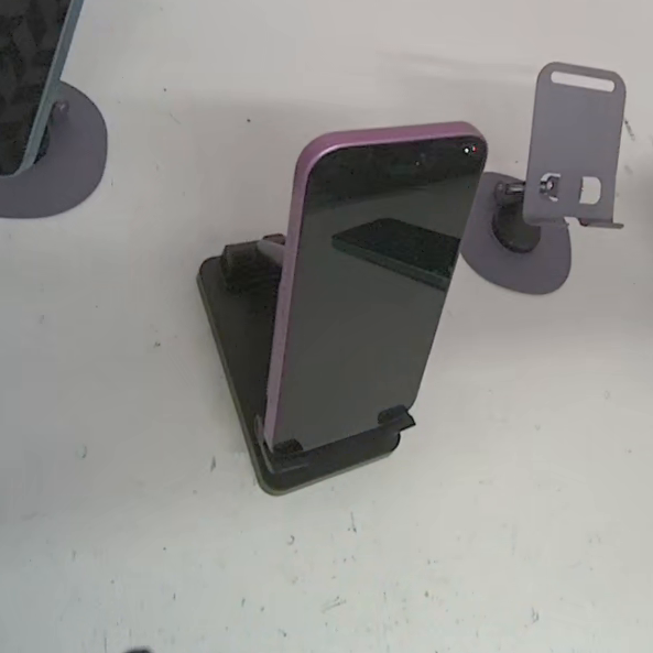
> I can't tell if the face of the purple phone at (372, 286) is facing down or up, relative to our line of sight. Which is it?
down
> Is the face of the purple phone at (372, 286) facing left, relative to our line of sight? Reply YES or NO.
NO
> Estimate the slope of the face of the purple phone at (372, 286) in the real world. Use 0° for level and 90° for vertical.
70°
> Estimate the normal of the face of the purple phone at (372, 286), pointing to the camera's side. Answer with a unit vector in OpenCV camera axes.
x=0.40, y=0.69, z=-0.61
